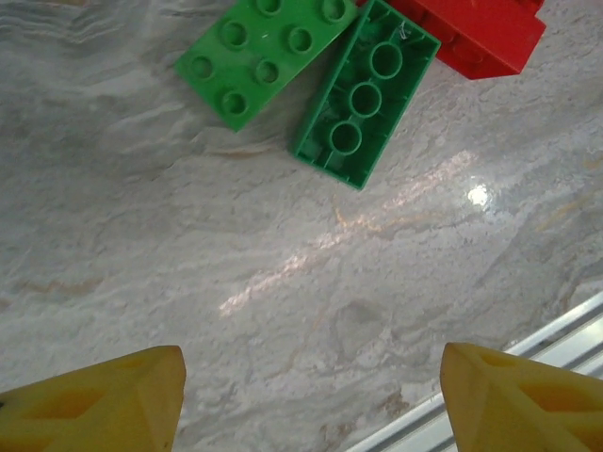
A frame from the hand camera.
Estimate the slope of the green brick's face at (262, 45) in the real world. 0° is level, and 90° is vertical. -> 1 degree
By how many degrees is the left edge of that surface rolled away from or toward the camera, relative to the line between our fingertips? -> Toward by 11 degrees
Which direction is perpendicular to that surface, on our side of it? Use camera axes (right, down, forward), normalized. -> x=0.17, y=0.28, z=-0.95
